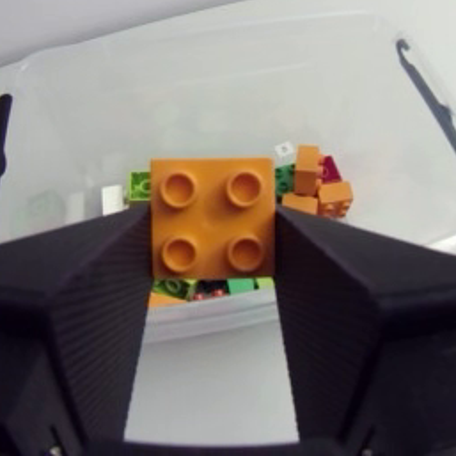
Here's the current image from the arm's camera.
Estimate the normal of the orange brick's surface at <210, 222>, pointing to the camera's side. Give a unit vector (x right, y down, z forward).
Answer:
[0.05, 0.06, -1.00]
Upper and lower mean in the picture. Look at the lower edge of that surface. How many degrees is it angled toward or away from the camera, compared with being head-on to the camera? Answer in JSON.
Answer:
{"direction": "away", "degrees": 3}
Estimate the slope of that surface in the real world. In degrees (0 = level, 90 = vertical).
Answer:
28°
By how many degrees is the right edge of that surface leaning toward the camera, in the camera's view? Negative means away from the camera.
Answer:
0
